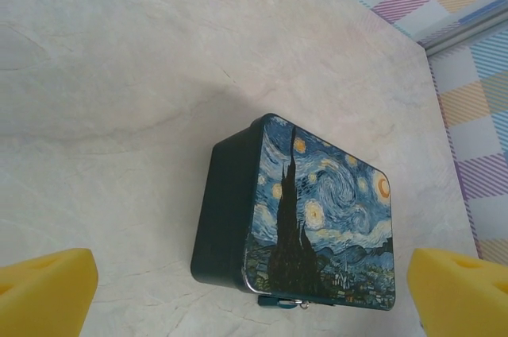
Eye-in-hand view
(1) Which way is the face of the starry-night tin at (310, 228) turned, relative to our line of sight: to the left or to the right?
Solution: right
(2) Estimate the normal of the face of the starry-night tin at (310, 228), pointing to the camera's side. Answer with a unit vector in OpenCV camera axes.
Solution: (0.62, -0.21, -0.76)
